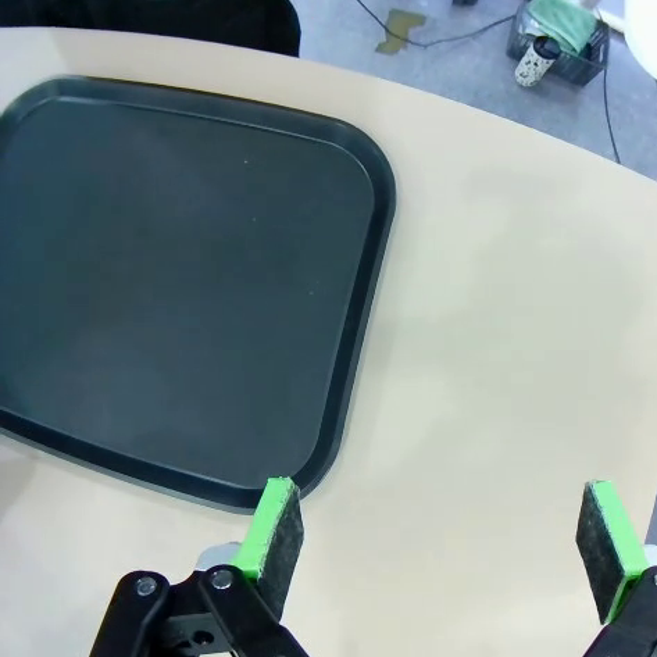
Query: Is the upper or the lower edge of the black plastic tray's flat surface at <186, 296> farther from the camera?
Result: Upper.
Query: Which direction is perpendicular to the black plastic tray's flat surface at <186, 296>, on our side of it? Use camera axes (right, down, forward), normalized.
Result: [0.01, -0.13, -0.99]
